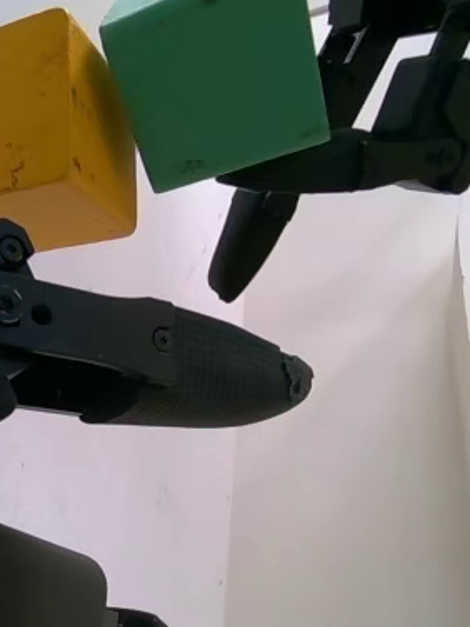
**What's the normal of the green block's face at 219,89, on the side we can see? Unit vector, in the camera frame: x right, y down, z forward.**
x=-0.01, y=0.57, z=-0.82

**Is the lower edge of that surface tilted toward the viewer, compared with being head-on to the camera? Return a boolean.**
False

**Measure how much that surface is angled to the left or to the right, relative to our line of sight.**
1° to the left.

